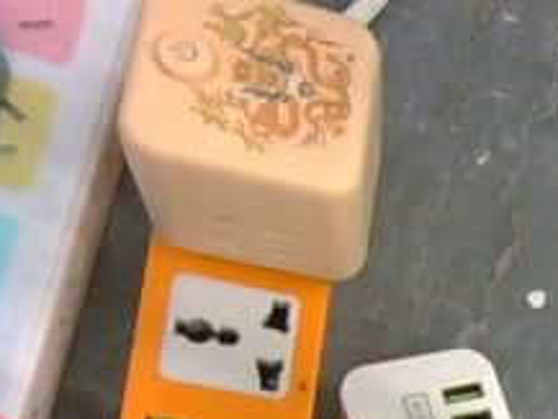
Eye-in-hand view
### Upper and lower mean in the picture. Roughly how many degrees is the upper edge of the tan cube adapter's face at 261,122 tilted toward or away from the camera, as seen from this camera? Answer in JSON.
{"direction": "away", "degrees": 29}

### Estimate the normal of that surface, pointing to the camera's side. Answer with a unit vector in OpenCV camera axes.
(-0.02, -0.44, -0.90)

